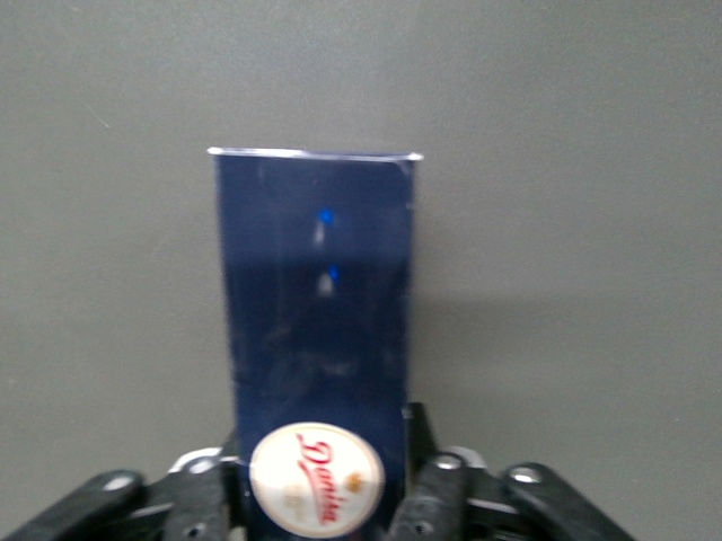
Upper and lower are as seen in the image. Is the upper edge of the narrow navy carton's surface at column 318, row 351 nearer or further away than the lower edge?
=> nearer
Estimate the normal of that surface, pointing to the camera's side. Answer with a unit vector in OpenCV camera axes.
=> (-0.04, 0.21, -0.98)
